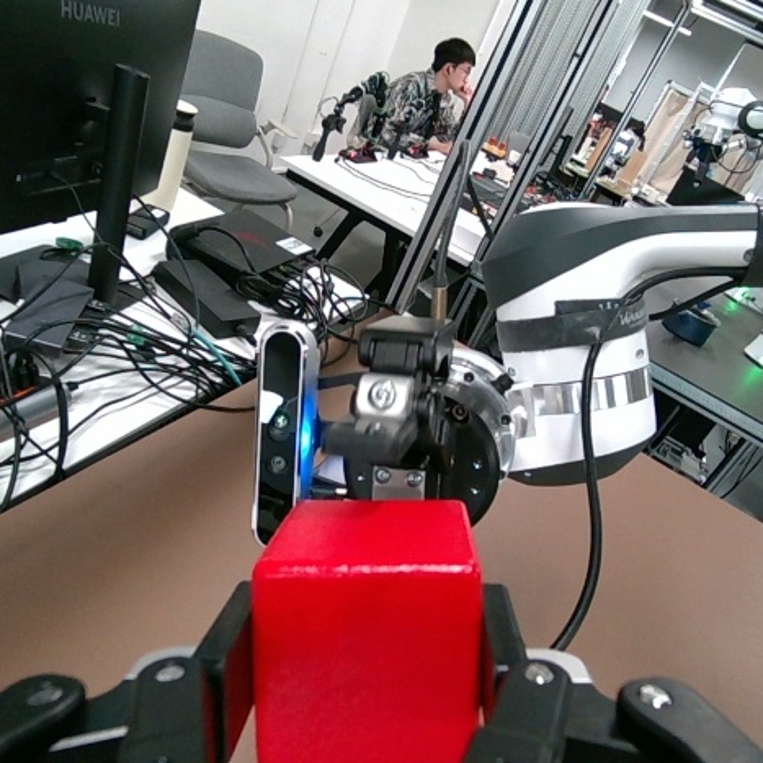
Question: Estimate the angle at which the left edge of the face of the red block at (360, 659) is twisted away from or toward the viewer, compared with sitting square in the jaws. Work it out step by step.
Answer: Normal (right, down, forward): [-0.01, 0.10, -0.99]
Line between the fingertips: [1.00, -0.02, -0.05]
Result: 2° toward

